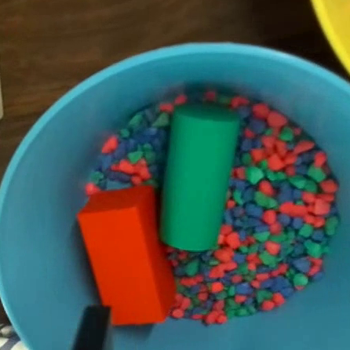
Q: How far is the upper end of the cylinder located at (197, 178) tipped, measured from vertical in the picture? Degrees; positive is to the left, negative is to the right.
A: -8
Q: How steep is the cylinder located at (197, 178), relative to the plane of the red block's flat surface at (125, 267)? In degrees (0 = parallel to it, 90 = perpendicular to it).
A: 1°
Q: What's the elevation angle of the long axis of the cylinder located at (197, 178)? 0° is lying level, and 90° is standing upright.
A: 2°
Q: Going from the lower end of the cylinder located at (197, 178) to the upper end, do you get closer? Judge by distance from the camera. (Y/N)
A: Y
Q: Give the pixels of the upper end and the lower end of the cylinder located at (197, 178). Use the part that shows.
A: (208, 102) and (186, 251)
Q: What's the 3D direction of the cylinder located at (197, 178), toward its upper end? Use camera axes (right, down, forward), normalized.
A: x=0.12, y=-0.95, z=-0.30
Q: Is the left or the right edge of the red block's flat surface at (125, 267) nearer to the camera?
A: The right edge
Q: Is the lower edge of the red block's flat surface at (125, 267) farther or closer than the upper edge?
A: Farther
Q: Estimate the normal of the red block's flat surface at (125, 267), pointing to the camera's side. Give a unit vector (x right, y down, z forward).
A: x=-0.18, y=0.29, z=-0.94
